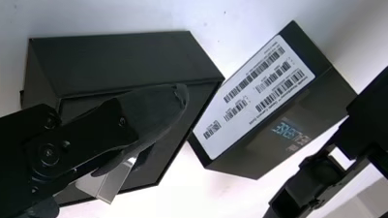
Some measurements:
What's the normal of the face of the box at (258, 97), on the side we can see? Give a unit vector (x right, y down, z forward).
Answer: [-0.48, -0.18, -0.86]
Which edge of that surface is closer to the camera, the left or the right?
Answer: Right.
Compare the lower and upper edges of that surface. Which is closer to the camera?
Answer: Lower.
